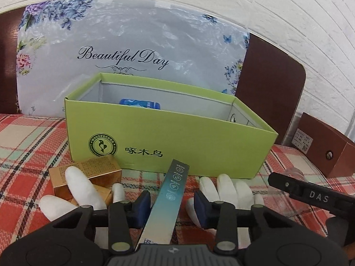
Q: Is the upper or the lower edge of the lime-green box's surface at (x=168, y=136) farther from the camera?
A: lower
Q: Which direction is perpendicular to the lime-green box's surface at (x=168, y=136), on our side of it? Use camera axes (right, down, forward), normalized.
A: [0.13, 0.50, -0.86]
